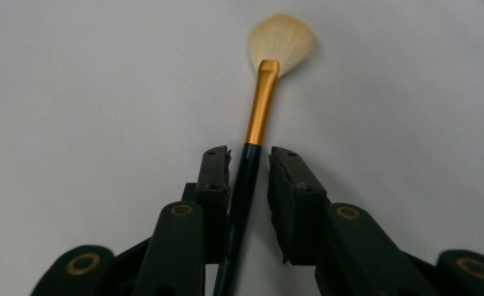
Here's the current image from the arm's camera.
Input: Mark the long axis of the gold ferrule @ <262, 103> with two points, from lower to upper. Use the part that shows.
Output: <253, 143> and <271, 60>
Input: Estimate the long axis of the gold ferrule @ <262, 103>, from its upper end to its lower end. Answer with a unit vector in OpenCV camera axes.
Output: x=-0.21, y=0.97, z=-0.11
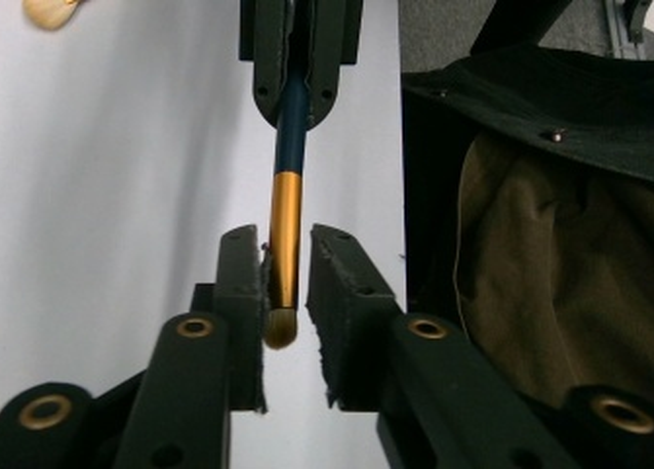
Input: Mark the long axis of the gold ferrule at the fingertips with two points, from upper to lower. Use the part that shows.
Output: <290, 172> and <281, 308>
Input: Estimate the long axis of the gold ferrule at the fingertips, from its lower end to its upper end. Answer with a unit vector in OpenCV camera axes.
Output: x=0.05, y=-0.99, z=0.11
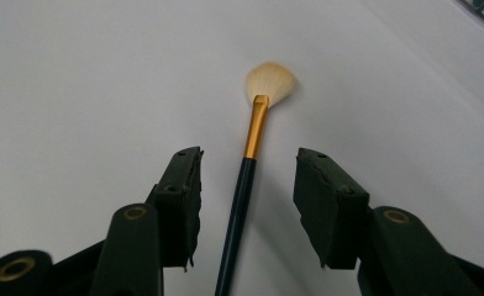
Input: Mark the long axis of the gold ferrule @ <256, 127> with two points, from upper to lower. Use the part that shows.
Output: <263, 95> and <249, 158>
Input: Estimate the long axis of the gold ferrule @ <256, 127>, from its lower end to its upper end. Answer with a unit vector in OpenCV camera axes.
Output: x=0.21, y=-0.95, z=0.24
